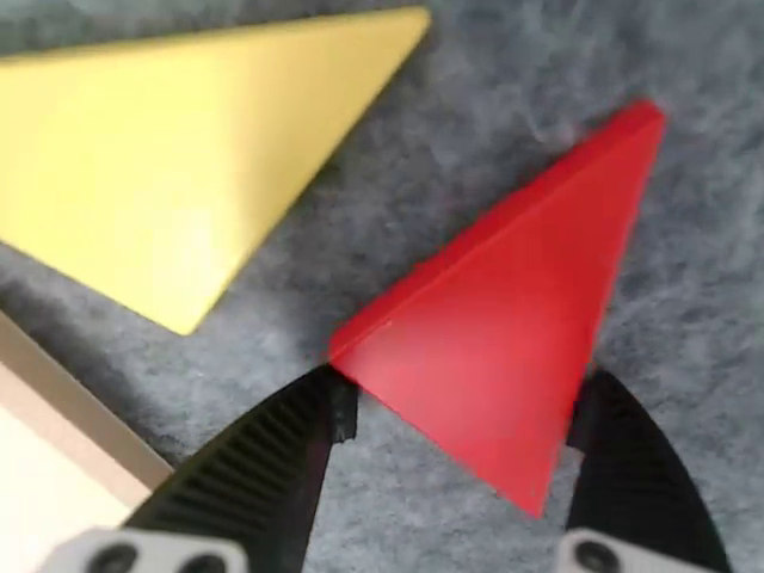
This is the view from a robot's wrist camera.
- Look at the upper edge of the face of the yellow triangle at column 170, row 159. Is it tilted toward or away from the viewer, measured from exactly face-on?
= Toward
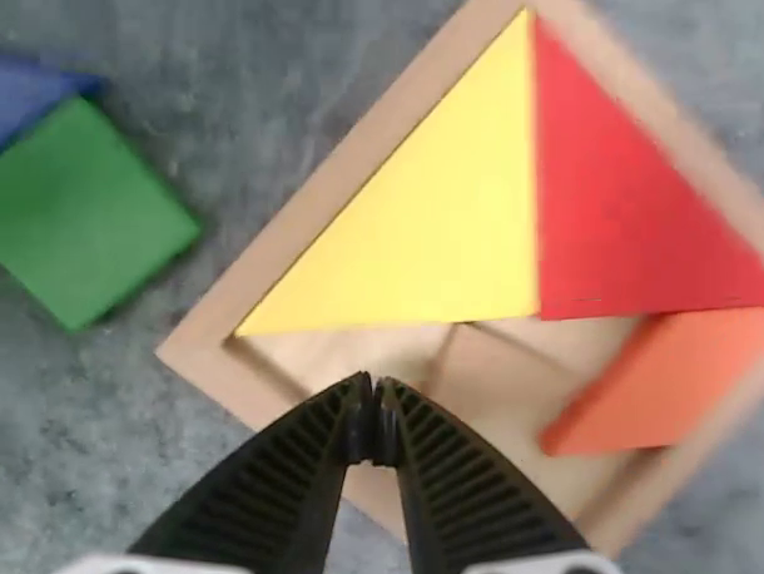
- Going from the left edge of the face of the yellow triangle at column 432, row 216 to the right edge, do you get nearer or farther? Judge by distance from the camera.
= Farther
